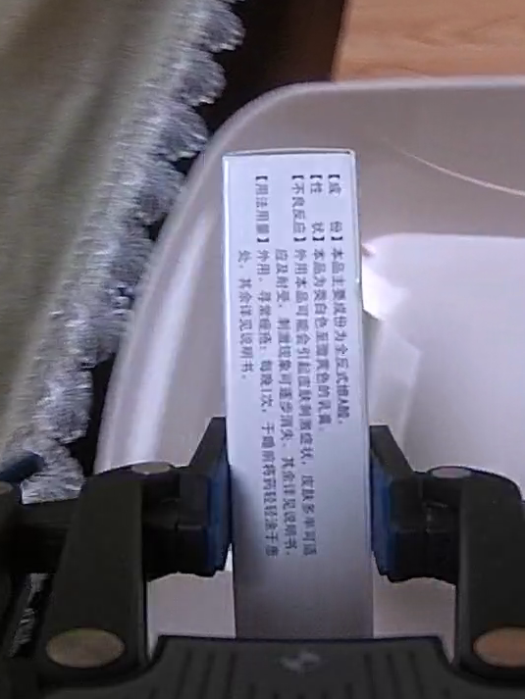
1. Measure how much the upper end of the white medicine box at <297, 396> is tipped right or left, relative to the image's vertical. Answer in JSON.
{"direction": "left", "degrees": 1}
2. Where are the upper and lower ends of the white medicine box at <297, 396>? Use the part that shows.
<293, 149> and <301, 640>
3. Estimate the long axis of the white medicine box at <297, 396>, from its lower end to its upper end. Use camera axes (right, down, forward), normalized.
[-0.01, -1.00, 0.06]
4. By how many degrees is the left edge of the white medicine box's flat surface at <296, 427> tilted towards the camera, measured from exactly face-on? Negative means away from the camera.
3
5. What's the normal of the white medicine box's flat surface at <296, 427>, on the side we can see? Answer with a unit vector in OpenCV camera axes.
[0.01, -0.05, -1.00]
